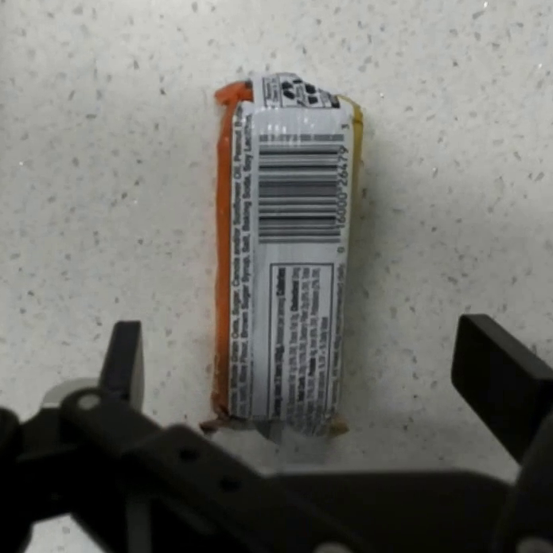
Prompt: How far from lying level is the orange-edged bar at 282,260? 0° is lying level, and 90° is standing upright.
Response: 1 degree

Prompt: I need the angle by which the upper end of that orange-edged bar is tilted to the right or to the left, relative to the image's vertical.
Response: Right by 3 degrees

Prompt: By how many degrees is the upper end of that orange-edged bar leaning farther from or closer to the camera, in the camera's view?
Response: Closer by 10 degrees

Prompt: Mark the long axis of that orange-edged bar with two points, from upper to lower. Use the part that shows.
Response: 292,73 and 273,443

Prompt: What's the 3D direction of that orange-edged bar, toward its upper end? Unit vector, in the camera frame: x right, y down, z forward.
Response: x=0.05, y=-0.98, z=-0.19

